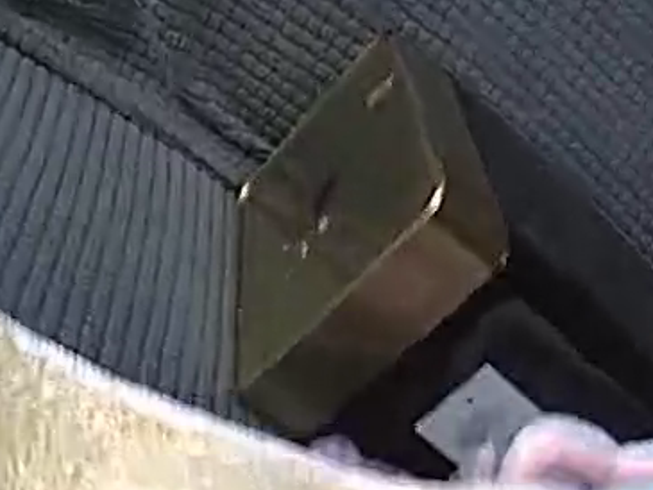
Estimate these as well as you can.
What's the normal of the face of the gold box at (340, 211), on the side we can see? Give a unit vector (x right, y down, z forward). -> [-0.72, -0.56, -0.40]
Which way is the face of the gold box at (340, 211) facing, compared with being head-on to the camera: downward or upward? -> Up
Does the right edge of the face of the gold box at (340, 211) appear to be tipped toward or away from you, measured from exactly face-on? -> Toward
